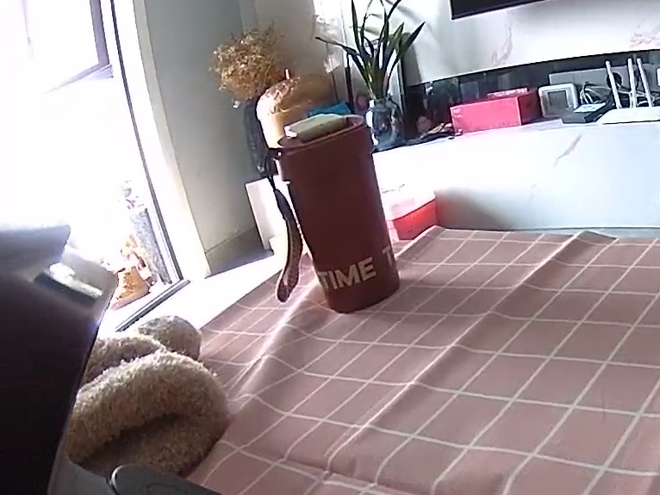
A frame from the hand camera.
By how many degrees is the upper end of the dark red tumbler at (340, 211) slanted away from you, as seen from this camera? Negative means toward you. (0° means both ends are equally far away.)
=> -11
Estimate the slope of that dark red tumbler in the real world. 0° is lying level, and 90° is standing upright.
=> 89 degrees
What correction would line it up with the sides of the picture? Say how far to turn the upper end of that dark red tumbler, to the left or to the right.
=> turn it 16 degrees right
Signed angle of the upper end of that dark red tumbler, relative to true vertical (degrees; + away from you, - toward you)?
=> 1
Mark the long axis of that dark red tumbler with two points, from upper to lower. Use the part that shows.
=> (315, 115) and (369, 307)
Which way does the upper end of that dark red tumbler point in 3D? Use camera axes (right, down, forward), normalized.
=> [-0.32, -0.92, -0.23]
